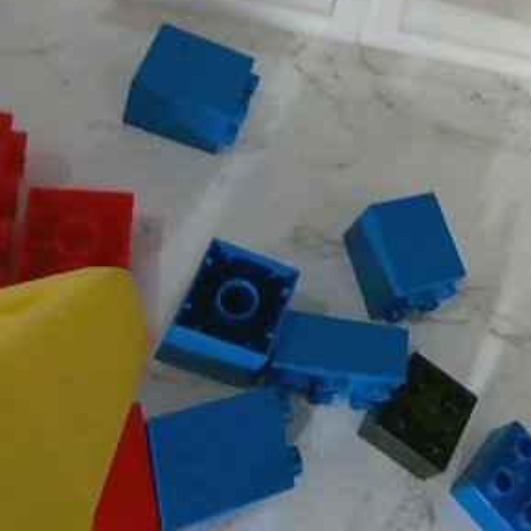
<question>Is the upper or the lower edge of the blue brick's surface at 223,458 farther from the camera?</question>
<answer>upper</answer>
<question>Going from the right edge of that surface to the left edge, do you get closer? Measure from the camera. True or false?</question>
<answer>true</answer>
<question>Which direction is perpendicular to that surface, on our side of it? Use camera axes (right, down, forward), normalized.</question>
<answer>[0.23, -0.35, -0.91]</answer>
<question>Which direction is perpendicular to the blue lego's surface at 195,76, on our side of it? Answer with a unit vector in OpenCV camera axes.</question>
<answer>[0.22, -0.32, -0.92]</answer>
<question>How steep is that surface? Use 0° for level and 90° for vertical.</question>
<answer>2°</answer>
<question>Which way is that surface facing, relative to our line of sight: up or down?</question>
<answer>up</answer>
